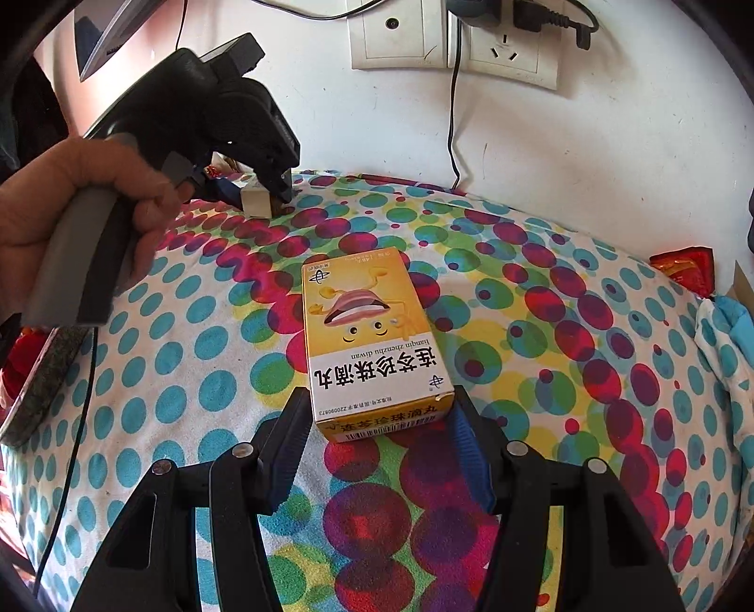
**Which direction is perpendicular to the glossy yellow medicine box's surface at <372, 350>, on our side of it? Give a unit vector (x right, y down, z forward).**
x=-0.05, y=-0.65, z=-0.76

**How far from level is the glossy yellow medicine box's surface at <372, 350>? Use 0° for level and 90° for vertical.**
1 degree

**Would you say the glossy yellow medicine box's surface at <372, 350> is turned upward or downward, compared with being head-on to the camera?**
up

